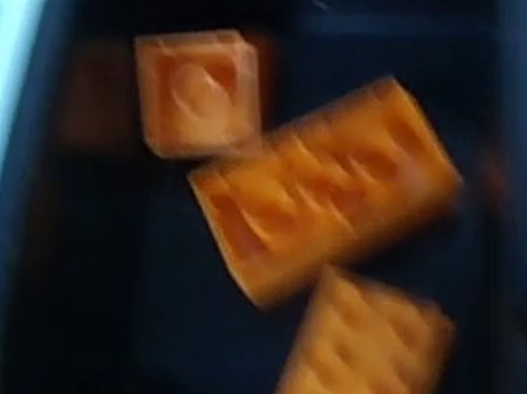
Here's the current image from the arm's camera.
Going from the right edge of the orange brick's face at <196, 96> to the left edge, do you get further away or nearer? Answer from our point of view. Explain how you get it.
Normal (right, down, forward): x=-0.08, y=0.25, z=-0.96
Result: further away
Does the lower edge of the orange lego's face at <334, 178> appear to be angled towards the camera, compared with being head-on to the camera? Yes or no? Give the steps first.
Normal (right, down, forward): x=-0.10, y=-0.25, z=-0.96
Result: yes
